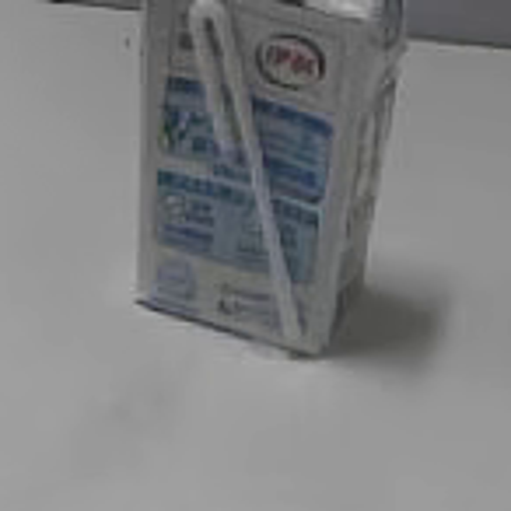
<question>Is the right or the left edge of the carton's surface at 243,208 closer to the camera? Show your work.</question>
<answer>Normal (right, down, forward): (-0.41, 0.50, -0.76)
Result: The right edge</answer>
